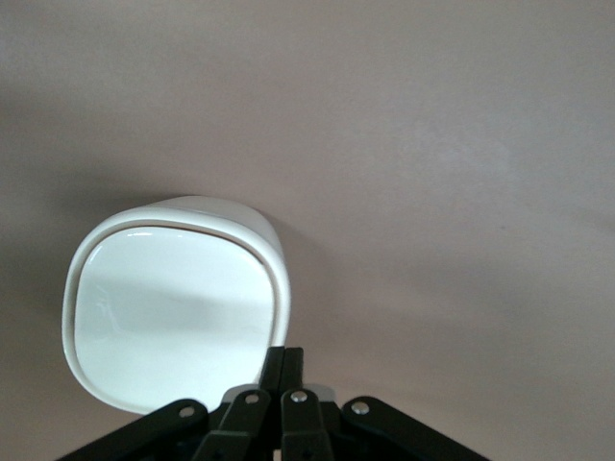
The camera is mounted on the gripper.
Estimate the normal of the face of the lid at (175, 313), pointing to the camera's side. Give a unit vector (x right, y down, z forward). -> (0.07, 0.23, -0.97)
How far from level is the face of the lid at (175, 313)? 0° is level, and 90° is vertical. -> 2°
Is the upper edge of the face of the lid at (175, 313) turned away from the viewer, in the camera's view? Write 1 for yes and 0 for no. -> 0
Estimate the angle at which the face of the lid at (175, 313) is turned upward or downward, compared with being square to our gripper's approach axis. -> 6° down
